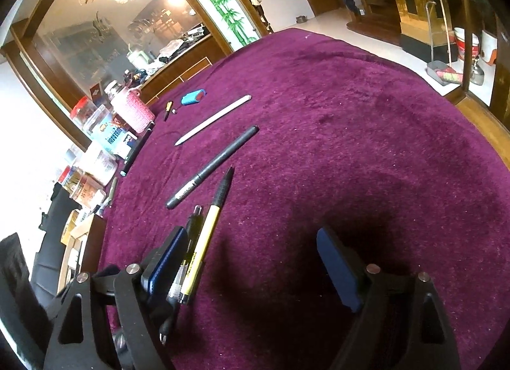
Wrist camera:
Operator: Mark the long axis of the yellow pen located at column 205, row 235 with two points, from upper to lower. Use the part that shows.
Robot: column 232, row 166 and column 181, row 303
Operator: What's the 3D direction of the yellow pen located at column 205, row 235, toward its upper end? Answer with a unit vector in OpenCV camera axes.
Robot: (0.26, -0.84, 0.48)
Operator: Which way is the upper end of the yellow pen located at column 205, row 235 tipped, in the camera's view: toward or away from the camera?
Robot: away
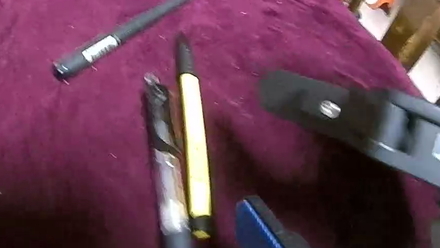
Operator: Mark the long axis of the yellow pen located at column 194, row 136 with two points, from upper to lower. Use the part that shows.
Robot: column 181, row 34 and column 201, row 238
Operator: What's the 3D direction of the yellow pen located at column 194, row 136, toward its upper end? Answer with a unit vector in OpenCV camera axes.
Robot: (-0.14, -0.82, 0.56)
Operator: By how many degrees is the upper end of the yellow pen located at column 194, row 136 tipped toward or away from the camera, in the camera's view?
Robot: 37 deg away
